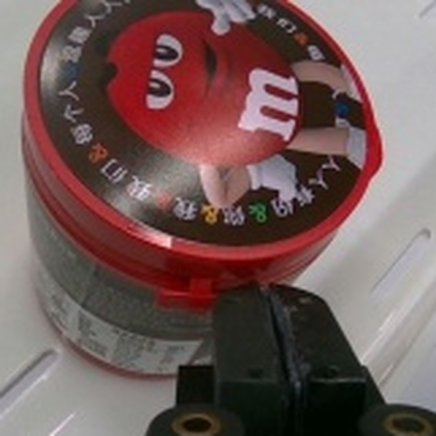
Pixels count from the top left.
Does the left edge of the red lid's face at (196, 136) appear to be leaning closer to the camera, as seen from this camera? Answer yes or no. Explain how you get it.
Normal (right, down, forward): (0.22, -0.46, -0.86)
Result: Yes
